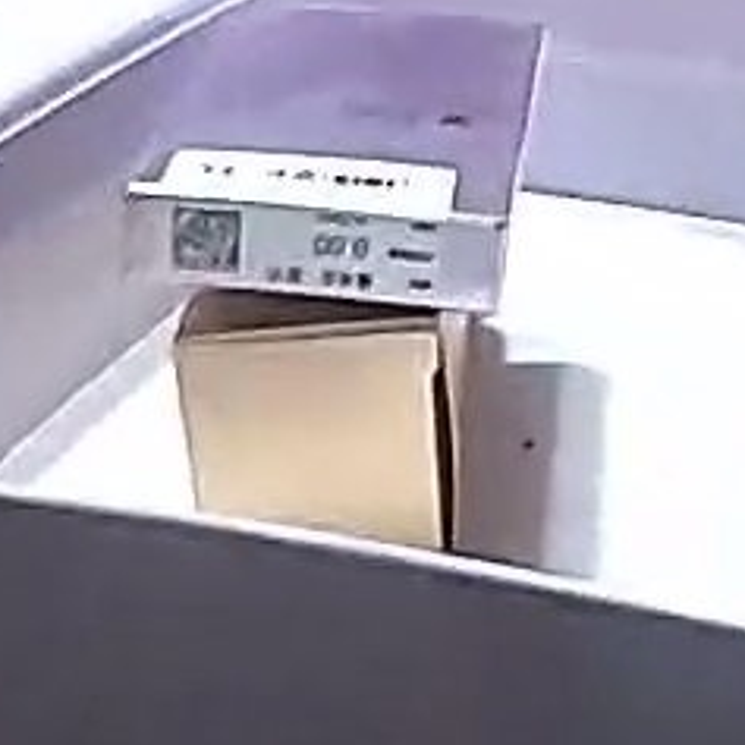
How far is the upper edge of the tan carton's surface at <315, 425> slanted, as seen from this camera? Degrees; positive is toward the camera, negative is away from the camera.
29
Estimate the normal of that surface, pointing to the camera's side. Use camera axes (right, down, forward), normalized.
[-0.07, 0.46, -0.89]
